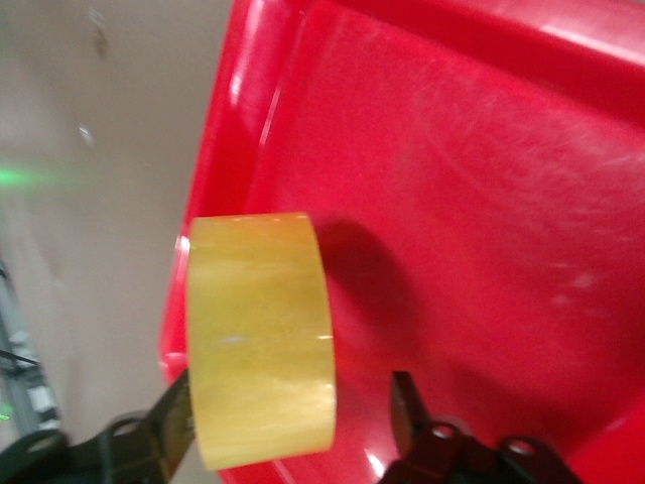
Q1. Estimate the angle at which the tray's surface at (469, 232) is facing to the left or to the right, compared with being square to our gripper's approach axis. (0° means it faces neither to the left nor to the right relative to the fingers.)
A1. To the left by 42°

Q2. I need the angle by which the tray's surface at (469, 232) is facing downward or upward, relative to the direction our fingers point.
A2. Downward by 3°

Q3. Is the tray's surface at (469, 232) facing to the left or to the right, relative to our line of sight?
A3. To the left

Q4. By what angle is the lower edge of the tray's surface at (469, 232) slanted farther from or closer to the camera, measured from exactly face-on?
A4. Farther from the camera by 7°

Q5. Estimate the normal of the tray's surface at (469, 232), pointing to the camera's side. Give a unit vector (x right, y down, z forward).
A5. x=-0.67, y=0.13, z=-0.73

